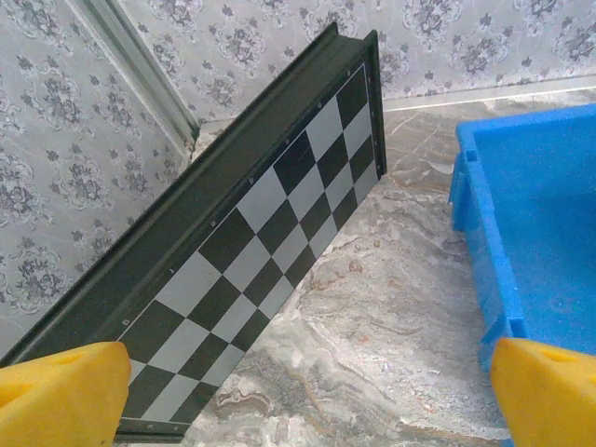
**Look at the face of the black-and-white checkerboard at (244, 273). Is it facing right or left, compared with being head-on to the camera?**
Right

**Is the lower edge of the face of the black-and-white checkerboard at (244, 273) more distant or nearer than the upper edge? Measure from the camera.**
More distant

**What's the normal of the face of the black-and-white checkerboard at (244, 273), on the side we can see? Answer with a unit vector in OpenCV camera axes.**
[0.76, 0.43, -0.49]

